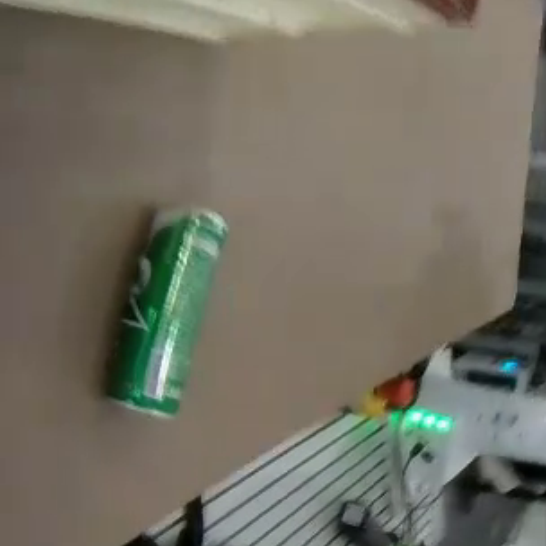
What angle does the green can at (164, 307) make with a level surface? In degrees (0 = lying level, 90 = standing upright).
3°

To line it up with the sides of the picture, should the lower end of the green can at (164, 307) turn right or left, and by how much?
Turn it 14° right

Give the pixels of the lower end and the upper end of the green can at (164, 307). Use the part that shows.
(141, 411) and (193, 206)

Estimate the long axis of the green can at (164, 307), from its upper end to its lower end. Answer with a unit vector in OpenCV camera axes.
x=-0.25, y=0.94, z=-0.21

